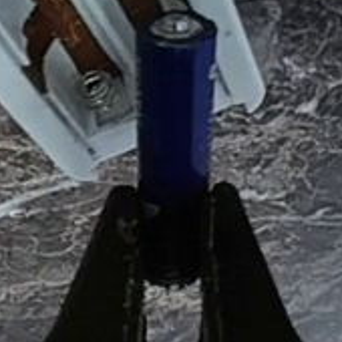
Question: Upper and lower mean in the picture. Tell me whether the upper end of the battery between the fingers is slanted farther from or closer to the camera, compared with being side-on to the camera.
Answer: closer to the camera

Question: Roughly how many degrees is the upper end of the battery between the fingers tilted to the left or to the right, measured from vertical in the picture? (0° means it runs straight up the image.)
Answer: to the right by 2 degrees

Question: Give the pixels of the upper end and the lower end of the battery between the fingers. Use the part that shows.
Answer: <178, 10> and <171, 285>

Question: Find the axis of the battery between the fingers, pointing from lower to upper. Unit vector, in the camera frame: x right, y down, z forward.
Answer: x=0.02, y=-0.81, z=-0.58

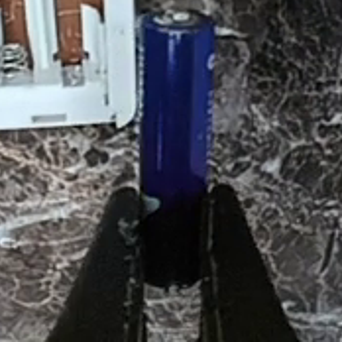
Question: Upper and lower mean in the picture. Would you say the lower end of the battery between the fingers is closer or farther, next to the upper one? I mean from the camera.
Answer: farther

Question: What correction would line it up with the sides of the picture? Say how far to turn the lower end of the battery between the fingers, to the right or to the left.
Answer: turn it to the right by 1 degree

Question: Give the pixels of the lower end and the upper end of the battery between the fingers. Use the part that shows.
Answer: <173, 286> and <177, 12>

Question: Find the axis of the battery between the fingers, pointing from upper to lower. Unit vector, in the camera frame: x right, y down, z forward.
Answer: x=-0.01, y=0.90, z=0.44

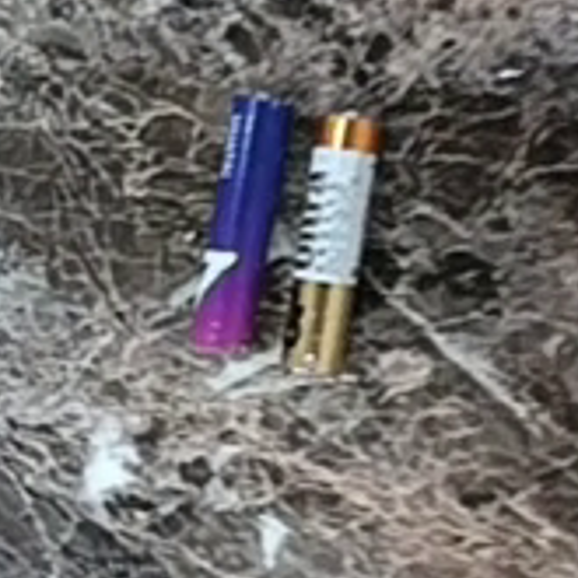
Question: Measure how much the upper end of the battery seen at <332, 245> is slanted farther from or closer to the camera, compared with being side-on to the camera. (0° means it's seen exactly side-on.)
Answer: closer to the camera by 1 degree

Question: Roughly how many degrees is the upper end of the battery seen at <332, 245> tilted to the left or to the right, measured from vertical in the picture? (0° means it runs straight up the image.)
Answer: to the right by 7 degrees

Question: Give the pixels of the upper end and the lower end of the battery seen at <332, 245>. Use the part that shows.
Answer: <348, 115> and <315, 375>

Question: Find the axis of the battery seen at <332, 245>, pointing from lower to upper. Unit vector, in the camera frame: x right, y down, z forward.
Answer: x=0.13, y=-0.99, z=-0.06

